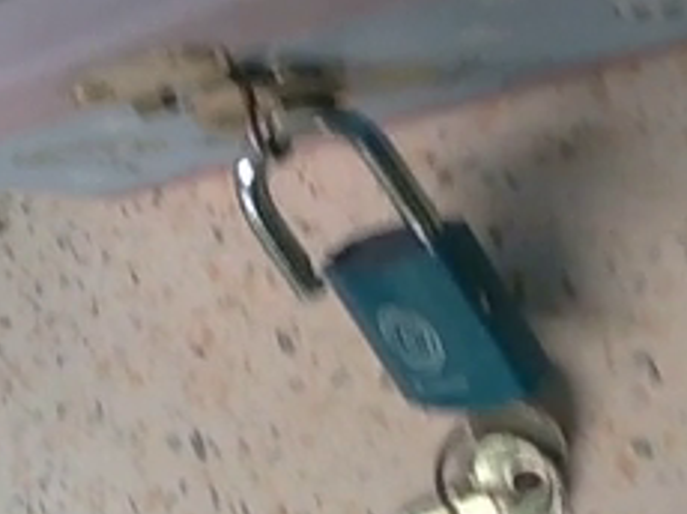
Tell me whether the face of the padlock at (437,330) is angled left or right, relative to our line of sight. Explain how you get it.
Normal (right, down, forward): [-0.47, 0.38, -0.79]
Result: Left
